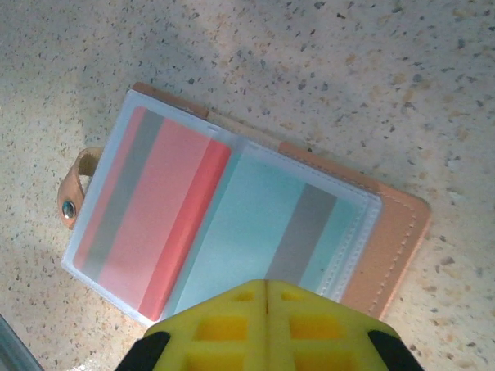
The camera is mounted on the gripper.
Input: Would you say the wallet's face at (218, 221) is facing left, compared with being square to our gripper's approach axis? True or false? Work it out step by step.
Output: Normal (right, down, forward): x=-0.51, y=-0.12, z=-0.85
Fingers: x=0.05, y=-0.46, z=0.88
Result: True
